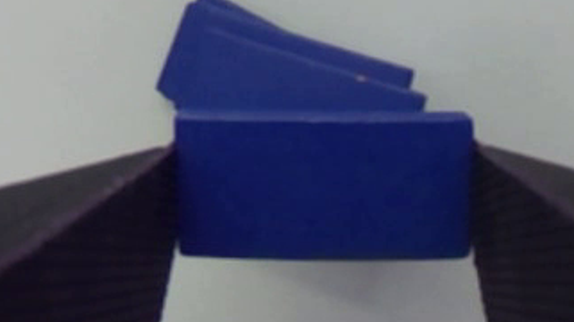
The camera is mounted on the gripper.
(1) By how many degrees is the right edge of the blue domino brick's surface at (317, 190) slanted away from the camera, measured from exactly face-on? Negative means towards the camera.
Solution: -3
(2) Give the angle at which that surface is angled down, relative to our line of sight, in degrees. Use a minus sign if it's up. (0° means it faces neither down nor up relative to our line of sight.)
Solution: 10
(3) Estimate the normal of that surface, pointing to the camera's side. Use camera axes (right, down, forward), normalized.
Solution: (-0.08, 0.14, -0.99)
